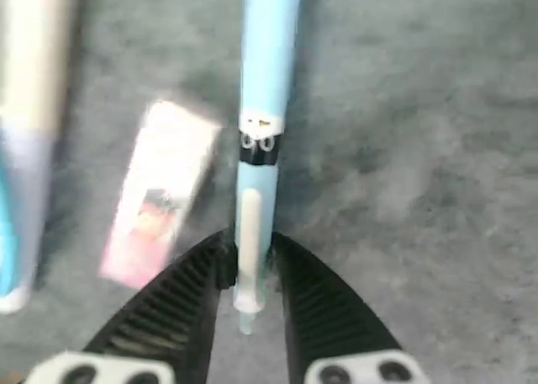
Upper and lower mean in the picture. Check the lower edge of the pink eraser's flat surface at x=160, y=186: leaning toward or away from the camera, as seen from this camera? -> away
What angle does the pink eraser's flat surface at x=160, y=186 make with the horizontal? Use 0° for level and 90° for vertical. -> 5 deg
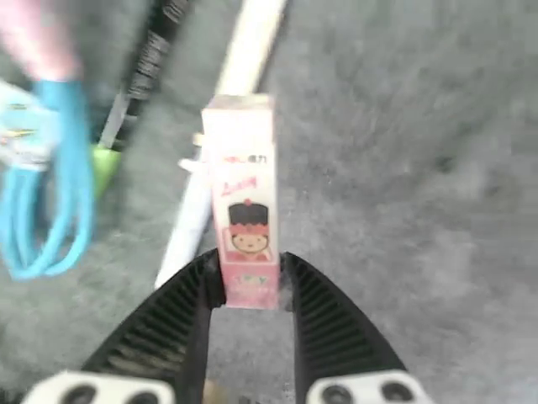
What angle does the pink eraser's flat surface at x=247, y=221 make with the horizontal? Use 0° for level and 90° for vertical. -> 9 deg
